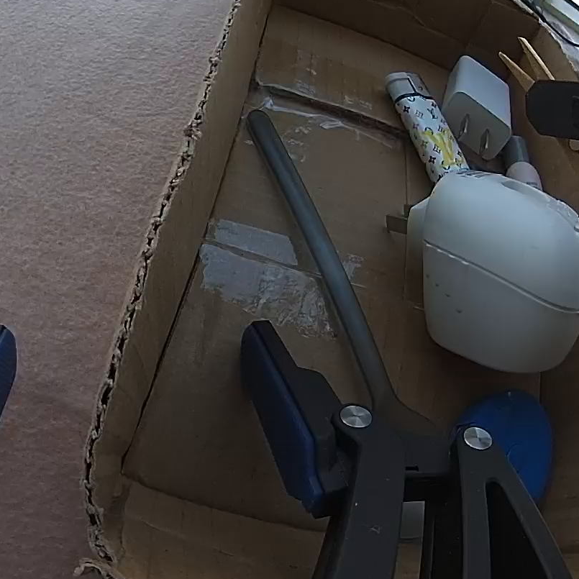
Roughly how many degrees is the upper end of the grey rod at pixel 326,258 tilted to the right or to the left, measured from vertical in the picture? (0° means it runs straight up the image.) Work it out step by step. Ends: upper 251,111; lower 386,411
Result: 24° left.
